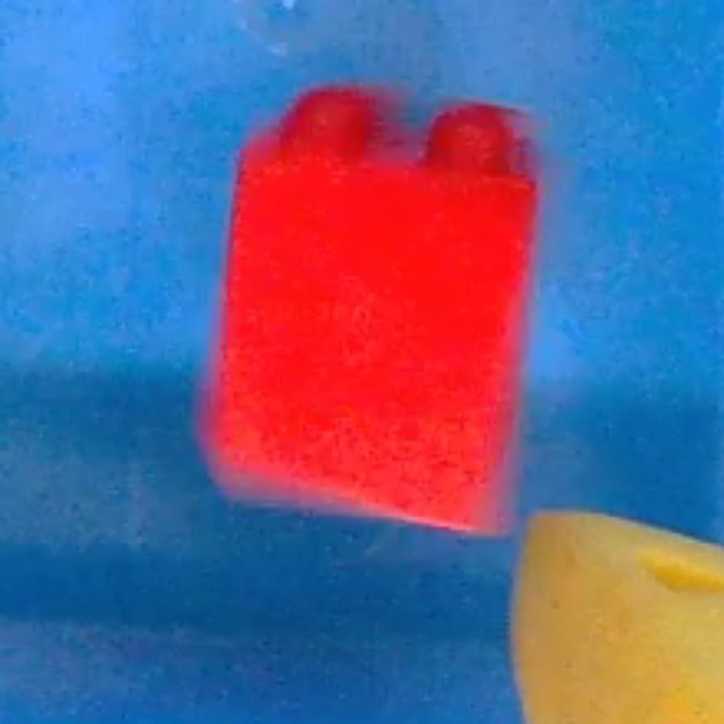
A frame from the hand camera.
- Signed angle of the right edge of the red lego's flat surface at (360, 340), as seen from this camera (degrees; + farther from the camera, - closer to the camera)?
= -2
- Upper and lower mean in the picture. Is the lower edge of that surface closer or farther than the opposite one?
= farther
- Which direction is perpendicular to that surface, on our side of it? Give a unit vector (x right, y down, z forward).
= (-0.04, 0.29, -0.96)
